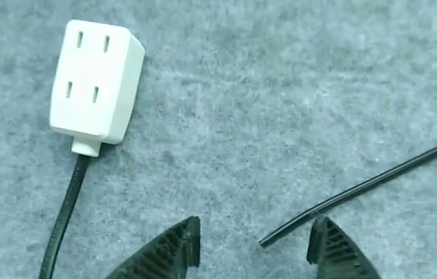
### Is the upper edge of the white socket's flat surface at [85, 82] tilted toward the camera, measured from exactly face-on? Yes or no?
no

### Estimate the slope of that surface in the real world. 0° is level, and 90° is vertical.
2°

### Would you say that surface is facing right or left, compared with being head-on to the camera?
left

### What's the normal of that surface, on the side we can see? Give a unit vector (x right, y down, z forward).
x=-0.10, y=-0.15, z=-0.98

